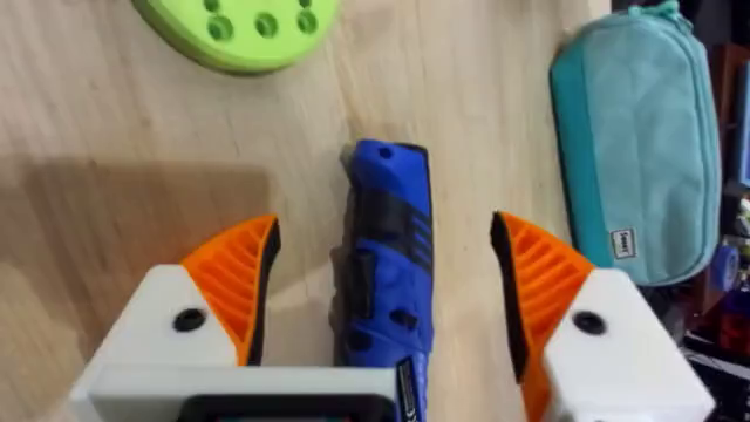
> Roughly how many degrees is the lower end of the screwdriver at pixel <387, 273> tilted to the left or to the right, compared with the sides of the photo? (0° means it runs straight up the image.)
Left by 2 degrees
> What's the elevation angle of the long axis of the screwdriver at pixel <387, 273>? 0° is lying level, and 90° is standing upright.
6 degrees
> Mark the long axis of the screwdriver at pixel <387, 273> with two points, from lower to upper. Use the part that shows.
<383, 420> and <391, 140>
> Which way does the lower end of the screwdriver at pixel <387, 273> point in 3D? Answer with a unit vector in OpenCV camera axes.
x=-0.03, y=1.00, z=0.00
